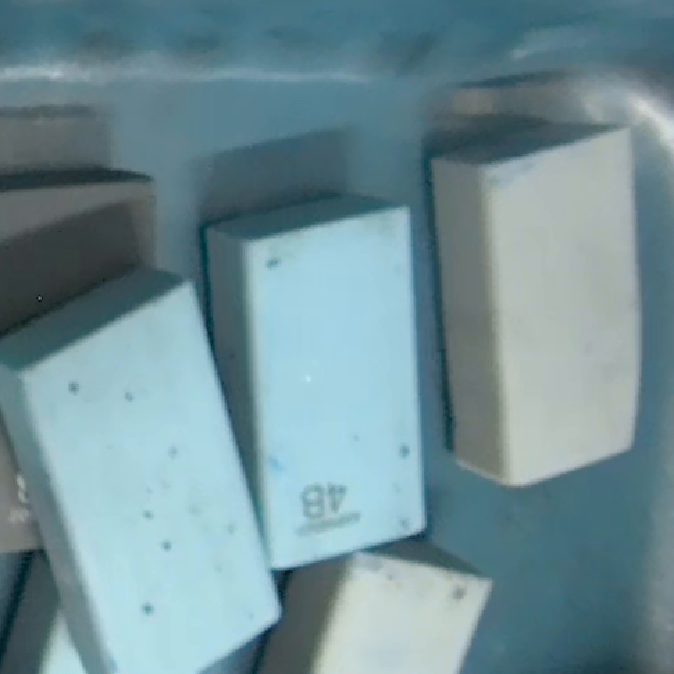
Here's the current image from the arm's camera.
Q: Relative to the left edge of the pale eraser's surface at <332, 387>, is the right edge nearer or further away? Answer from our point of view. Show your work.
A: Normal (right, down, forward): x=0.65, y=0.27, z=-0.71
Result: Further away
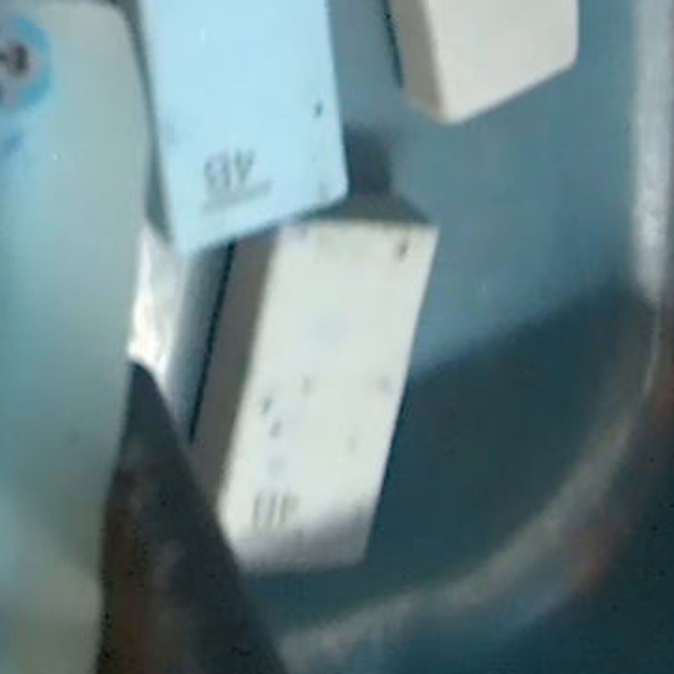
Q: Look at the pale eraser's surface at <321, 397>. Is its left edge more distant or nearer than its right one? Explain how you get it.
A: Normal (right, down, forward): x=0.53, y=0.50, z=-0.69
Result: Nearer
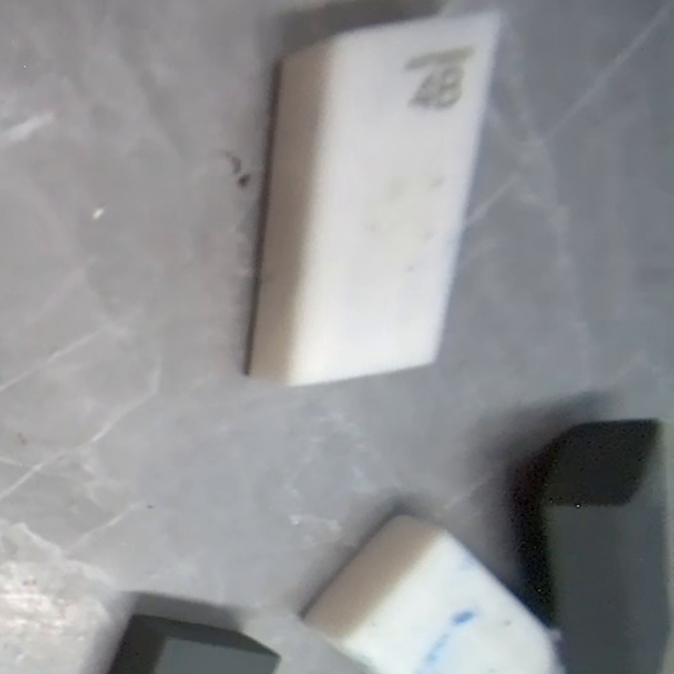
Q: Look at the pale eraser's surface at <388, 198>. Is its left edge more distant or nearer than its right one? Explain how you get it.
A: Normal (right, down, forward): x=0.71, y=0.12, z=-0.70
Result: Nearer
